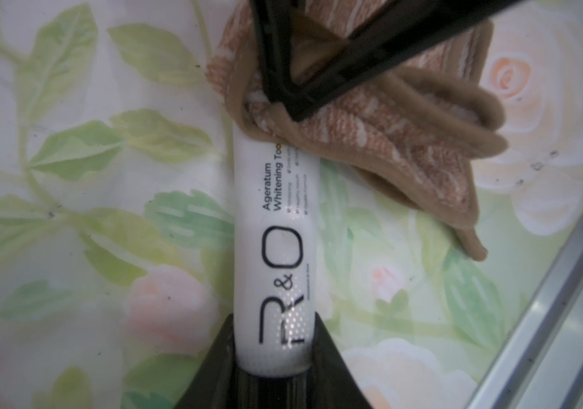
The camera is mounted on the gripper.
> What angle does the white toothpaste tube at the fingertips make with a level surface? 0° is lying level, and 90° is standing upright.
10°
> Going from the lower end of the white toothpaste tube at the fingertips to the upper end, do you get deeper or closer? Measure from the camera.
Deeper
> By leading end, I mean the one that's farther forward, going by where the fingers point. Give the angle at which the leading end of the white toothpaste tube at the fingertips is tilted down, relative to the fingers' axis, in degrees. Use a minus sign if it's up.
-45
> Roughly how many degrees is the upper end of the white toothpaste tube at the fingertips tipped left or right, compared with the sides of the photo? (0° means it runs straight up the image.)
1° right
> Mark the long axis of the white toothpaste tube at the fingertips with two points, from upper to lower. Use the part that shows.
(281, 127) and (275, 377)
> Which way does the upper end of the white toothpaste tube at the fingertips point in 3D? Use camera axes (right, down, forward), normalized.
(0.01, -0.96, 0.29)
